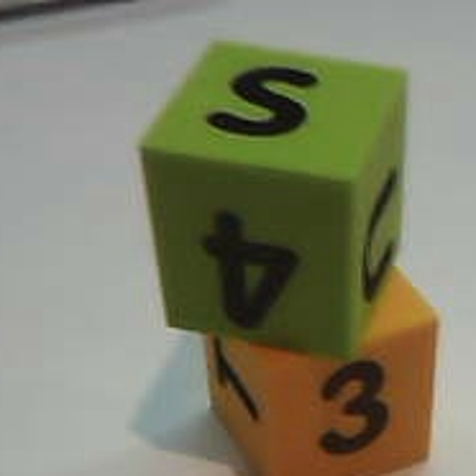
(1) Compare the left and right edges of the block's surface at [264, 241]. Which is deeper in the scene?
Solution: Left.
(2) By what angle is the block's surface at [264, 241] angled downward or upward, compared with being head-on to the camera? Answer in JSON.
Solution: {"direction": "down", "degrees": 34}
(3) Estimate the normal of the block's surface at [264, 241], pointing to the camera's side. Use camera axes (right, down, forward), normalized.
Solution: x=-0.32, y=0.54, z=-0.78
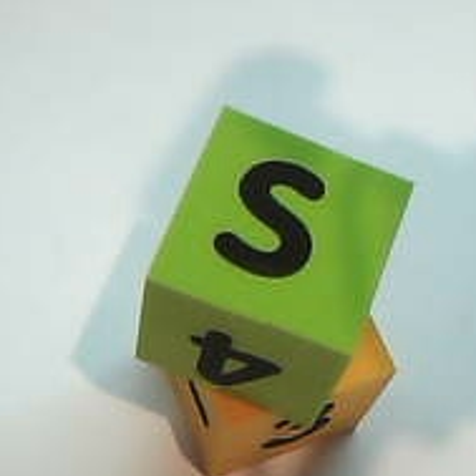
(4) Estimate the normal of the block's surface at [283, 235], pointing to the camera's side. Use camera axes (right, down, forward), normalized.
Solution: x=0.15, y=-0.46, z=-0.88
